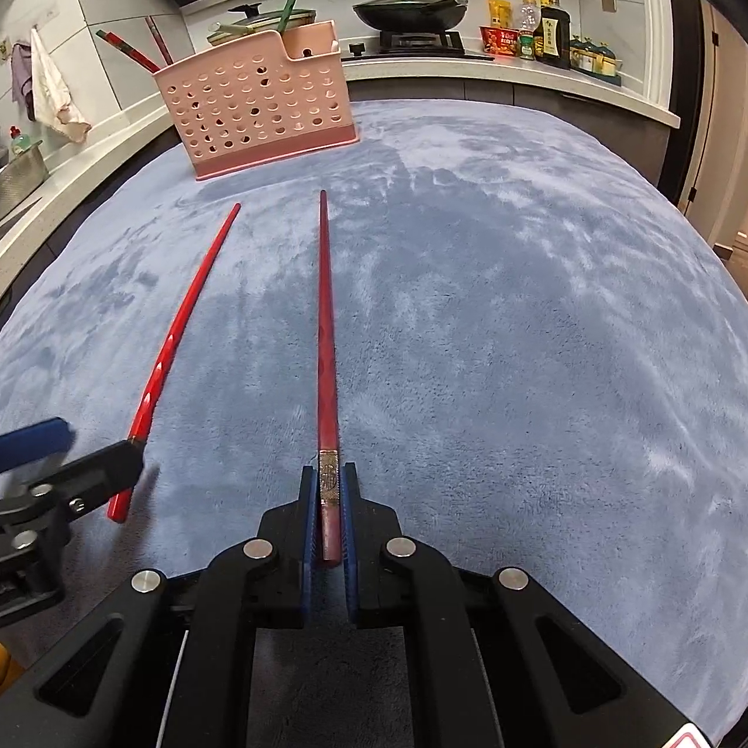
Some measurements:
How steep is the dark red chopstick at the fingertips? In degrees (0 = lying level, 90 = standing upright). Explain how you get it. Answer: Ends: upper (323,190); lower (331,565)
Axis, lower to upper (right, down, forward): [-0.09, -0.80, 0.60]
Up: [-0.10, -0.57, -0.82]
Result: 2°
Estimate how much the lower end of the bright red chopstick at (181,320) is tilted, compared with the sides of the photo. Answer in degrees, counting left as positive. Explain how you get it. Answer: Ends: lower (136,441); upper (239,204)
Result: 24
